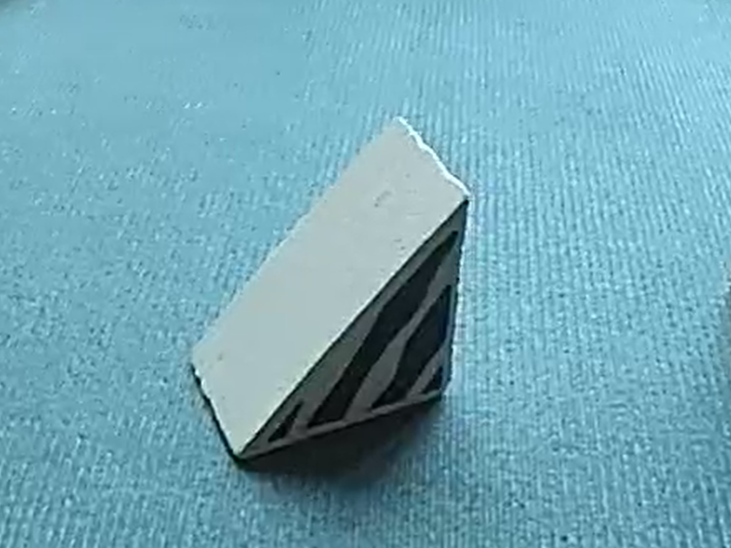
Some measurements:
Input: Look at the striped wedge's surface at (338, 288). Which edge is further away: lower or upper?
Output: The upper edge
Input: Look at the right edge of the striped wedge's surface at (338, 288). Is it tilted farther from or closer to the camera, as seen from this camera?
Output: Closer to the camera
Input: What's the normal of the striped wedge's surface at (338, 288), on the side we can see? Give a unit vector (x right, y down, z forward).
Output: [-0.64, -0.42, -0.64]
